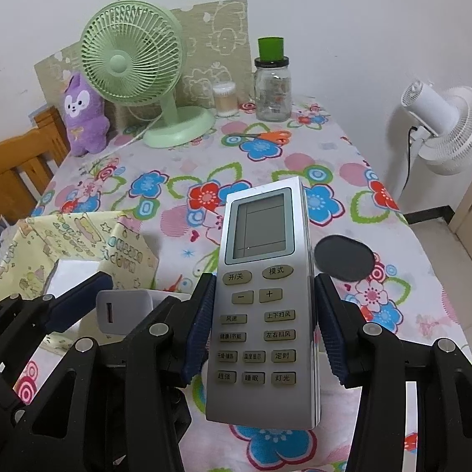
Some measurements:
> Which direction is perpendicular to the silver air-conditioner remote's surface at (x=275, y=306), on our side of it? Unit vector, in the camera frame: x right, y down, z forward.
[-0.44, -0.51, -0.74]
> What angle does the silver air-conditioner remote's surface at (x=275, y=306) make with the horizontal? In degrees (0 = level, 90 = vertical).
18 degrees
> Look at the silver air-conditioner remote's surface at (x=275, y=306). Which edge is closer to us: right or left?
the right edge
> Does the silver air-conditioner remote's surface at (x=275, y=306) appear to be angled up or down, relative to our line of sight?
up
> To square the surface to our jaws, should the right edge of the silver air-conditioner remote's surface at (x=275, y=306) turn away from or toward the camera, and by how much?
turn it 21 degrees away from the camera
